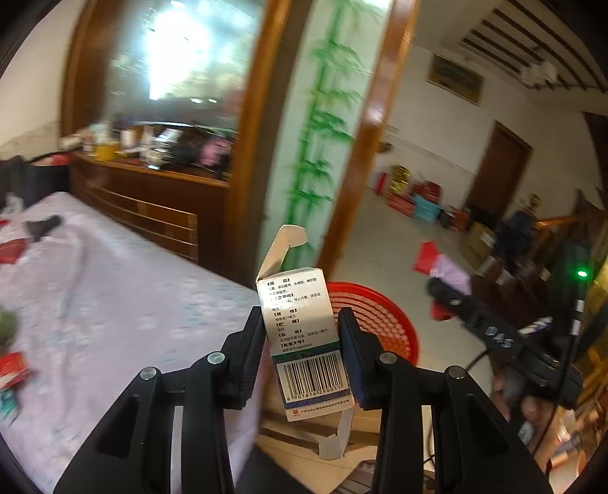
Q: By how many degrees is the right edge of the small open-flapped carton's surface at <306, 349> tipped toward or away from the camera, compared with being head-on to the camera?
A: 1 deg away from the camera
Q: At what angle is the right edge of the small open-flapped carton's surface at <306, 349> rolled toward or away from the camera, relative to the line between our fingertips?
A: 1 deg toward the camera
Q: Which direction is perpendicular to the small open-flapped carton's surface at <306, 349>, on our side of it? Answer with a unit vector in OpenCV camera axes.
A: x=0.00, y=-0.33, z=-0.94
